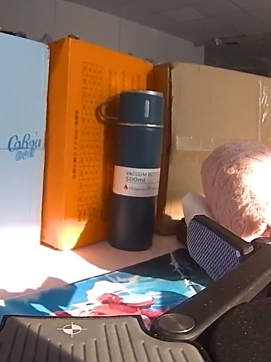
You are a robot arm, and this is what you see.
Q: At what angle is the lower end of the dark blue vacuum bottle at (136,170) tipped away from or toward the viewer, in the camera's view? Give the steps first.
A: Ends: lower (127,250); upper (143,90)
Axis, upper to lower (right, down, forward): [-0.10, 0.99, 0.14]
Result: 7 deg away
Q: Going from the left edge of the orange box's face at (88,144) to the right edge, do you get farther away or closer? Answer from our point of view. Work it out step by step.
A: Normal (right, down, forward): [0.79, 0.11, -0.60]
Result: farther away
